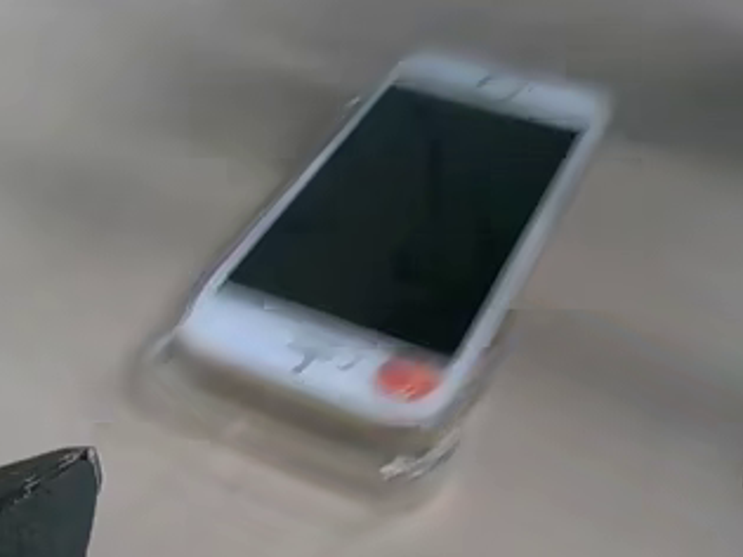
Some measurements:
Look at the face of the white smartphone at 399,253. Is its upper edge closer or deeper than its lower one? Deeper.
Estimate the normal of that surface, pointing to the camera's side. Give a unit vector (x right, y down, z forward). (0.14, -0.76, -0.63)
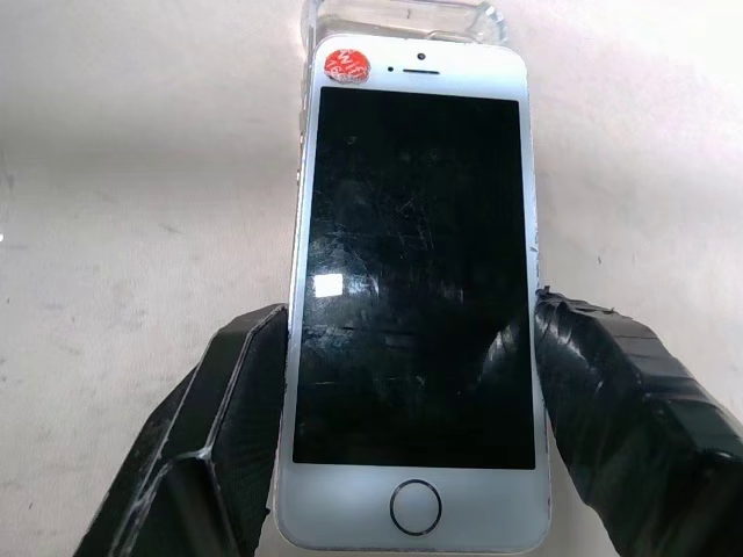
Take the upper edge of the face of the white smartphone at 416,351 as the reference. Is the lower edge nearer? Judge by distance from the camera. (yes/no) Yes.
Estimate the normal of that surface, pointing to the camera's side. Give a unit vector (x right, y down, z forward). (0.06, -0.29, -0.95)
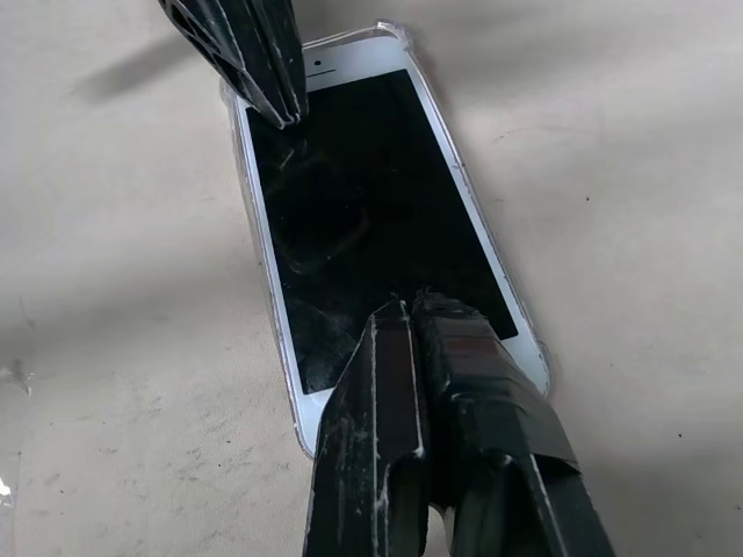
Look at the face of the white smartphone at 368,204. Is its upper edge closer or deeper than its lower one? Deeper.
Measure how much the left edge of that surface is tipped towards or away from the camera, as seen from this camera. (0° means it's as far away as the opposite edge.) 3° away.
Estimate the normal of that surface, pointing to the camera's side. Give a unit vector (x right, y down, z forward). (-0.03, -0.33, -0.94)
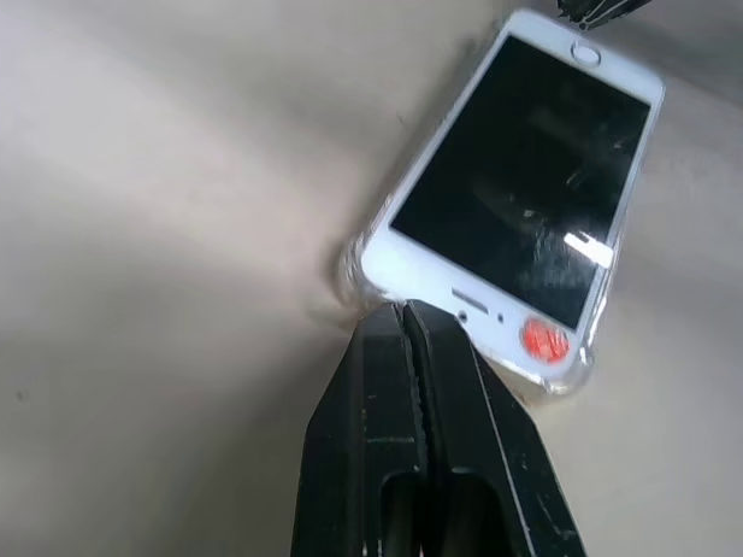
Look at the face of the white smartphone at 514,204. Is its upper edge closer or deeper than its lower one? Deeper.
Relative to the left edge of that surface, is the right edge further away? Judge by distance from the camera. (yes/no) Yes.
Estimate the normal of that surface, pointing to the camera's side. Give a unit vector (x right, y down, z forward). (0.18, -0.45, -0.87)
